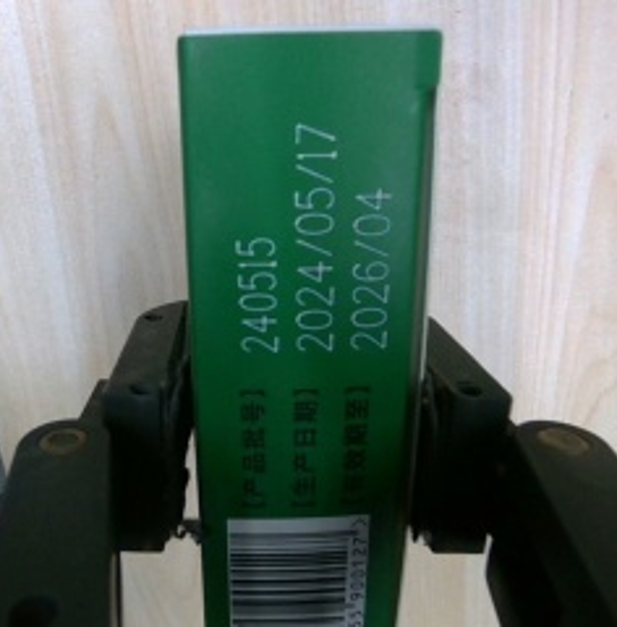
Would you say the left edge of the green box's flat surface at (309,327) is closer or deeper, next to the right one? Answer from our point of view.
Closer

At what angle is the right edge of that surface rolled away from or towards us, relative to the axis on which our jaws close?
0°

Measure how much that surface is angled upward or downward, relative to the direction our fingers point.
Upward by 1°

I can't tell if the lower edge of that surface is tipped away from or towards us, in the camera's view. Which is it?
Away from us

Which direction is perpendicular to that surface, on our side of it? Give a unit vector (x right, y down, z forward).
x=0.14, y=0.29, z=-0.95

